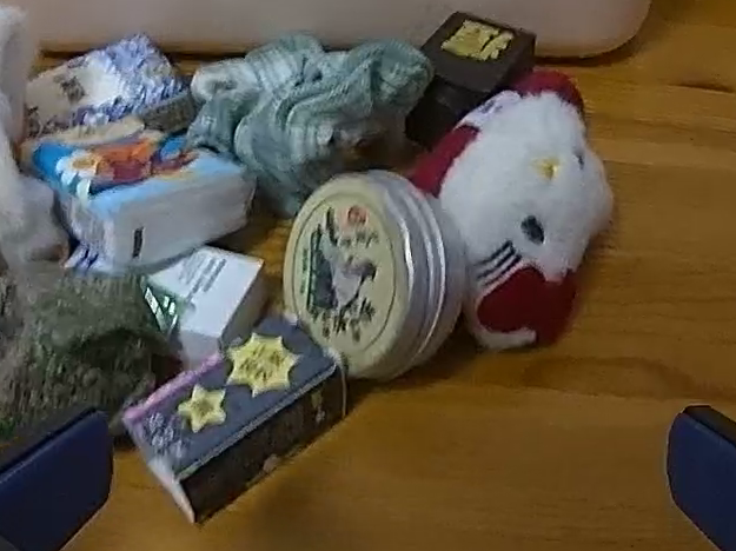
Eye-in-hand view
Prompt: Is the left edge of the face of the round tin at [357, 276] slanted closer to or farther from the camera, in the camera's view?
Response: farther

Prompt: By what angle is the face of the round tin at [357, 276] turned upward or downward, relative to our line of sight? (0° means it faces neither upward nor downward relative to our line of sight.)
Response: up by 2°

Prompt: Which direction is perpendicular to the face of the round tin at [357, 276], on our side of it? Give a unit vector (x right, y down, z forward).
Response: [-0.75, -0.02, -0.66]

